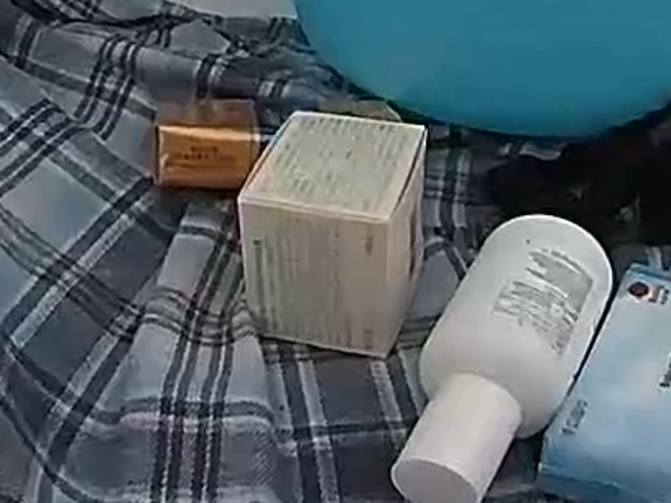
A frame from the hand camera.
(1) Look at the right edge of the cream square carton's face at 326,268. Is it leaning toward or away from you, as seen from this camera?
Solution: Toward
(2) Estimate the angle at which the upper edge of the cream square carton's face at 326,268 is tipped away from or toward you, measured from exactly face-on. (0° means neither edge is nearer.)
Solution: 39° toward
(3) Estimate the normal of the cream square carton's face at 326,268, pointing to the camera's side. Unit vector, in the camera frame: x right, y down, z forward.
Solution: (-0.27, 0.59, -0.76)
